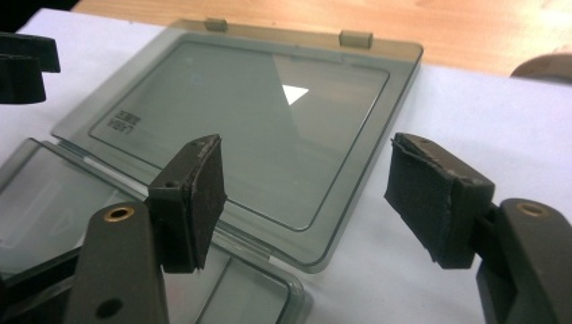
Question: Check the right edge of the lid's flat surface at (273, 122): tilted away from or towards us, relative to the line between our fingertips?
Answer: towards us

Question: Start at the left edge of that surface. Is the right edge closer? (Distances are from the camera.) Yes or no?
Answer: yes

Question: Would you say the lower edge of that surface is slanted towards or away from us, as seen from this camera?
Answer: towards us

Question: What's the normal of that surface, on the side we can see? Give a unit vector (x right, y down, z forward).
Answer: [-0.30, -0.45, -0.84]

